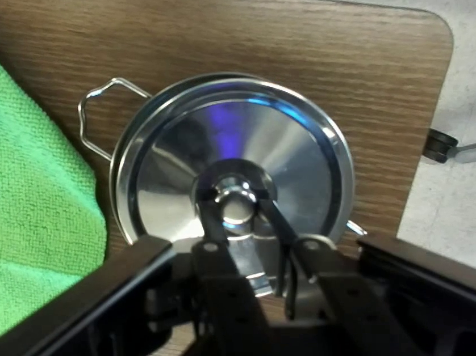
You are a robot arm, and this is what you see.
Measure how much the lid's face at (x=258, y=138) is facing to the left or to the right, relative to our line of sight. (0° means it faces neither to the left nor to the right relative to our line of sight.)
9° to the right

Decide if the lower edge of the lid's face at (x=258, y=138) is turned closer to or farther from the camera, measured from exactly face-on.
farther from the camera

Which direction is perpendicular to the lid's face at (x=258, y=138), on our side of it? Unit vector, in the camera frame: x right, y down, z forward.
[0.11, 0.32, -0.94]

